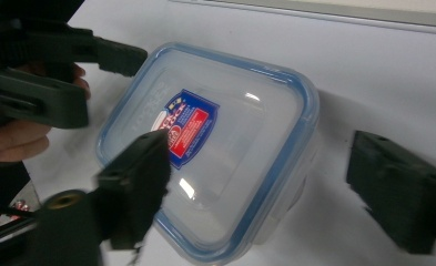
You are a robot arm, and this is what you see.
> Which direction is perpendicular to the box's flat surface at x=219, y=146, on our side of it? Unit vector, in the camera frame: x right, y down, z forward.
(-0.50, -0.36, -0.79)
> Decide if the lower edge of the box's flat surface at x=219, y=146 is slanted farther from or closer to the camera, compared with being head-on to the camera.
closer to the camera
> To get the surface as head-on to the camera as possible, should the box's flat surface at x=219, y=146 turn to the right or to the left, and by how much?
turn it to the right by 32 degrees
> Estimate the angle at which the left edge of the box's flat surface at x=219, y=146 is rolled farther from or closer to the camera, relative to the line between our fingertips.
farther from the camera by 27 degrees
